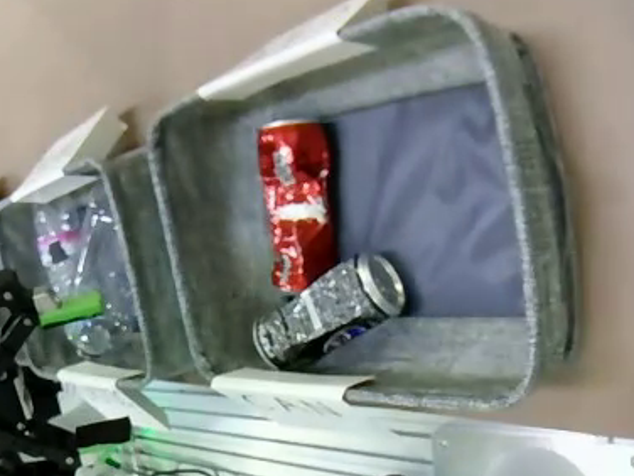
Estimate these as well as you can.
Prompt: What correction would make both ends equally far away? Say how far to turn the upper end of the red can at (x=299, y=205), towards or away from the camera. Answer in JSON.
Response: {"turn": "away", "degrees": 4}

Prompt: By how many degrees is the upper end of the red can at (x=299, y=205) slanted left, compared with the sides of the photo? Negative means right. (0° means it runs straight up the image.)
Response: 5

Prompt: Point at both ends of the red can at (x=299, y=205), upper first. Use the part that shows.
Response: (x=290, y=120) and (x=305, y=291)

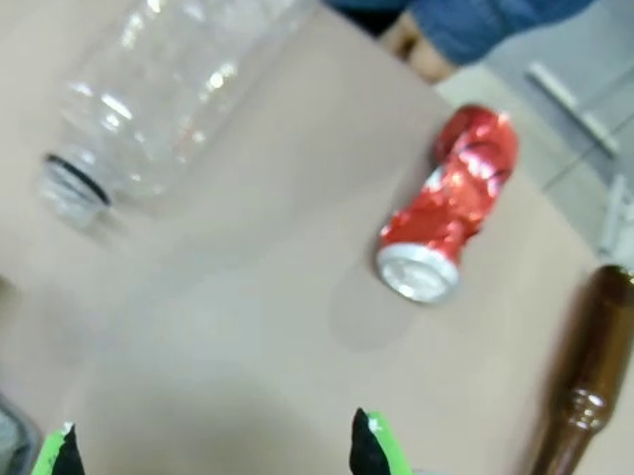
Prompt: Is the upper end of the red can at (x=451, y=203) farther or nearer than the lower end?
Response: Farther.

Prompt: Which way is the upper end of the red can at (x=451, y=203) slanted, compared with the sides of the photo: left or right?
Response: Right.

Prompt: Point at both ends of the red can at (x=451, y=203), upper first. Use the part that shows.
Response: (x=499, y=111) and (x=398, y=293)

